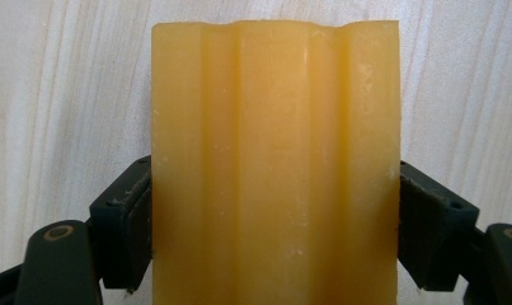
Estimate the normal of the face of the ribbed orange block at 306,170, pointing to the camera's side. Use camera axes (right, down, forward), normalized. (0.11, 0.05, -0.99)
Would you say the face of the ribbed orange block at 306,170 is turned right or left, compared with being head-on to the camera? right
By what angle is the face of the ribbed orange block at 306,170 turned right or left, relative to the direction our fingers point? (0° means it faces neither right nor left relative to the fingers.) 4 deg right
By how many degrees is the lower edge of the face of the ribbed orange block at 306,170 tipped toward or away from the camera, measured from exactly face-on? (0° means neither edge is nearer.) 7 deg away
